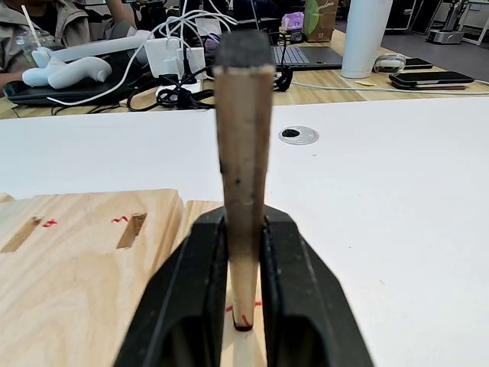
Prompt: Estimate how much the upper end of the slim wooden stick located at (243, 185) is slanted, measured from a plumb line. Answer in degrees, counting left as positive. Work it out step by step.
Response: Ends: upper (243, 30); lower (243, 329)
Axis, lower to upper (right, down, forward): (0.00, -0.81, -0.59)
Up: (-0.04, -0.80, -0.60)
Result: -3

